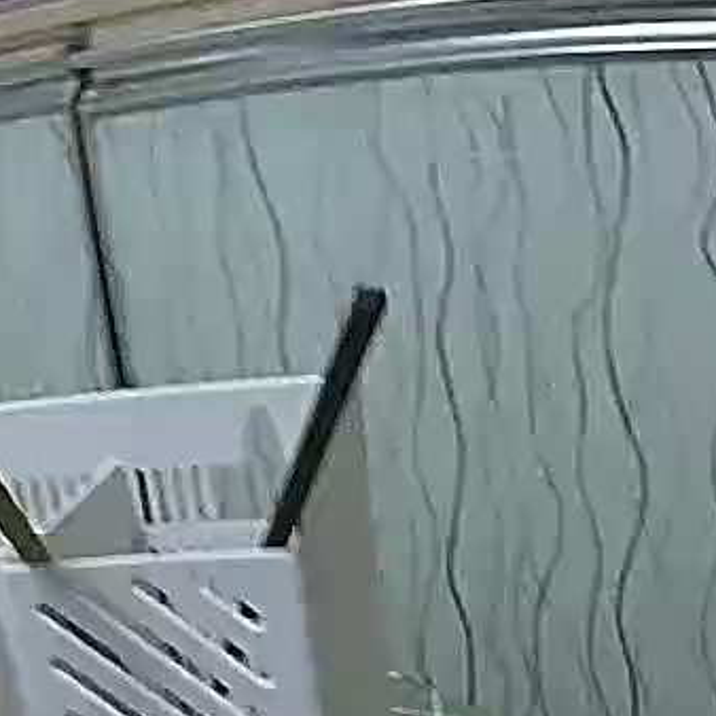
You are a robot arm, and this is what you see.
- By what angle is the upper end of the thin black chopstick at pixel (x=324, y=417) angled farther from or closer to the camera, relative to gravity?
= 32° closer to the camera.
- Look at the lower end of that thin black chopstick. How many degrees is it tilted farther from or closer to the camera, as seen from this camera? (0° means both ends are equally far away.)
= 47° farther from the camera.
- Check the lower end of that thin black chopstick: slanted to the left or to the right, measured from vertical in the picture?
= To the left.
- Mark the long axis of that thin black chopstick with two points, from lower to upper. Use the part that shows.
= (x=274, y=550) and (x=376, y=286)
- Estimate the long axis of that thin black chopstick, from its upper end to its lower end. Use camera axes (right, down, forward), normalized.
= x=-0.27, y=0.68, z=0.69
